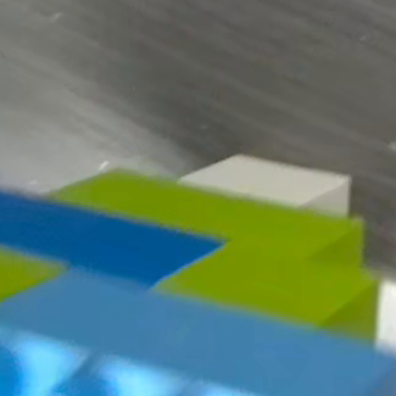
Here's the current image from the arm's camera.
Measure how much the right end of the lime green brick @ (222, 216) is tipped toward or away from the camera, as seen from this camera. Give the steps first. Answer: Ends: right (366, 246); left (58, 182)
Axis, left to right (right, down, forward): [0.80, 0.22, -0.56]
Result: 33 deg toward the camera
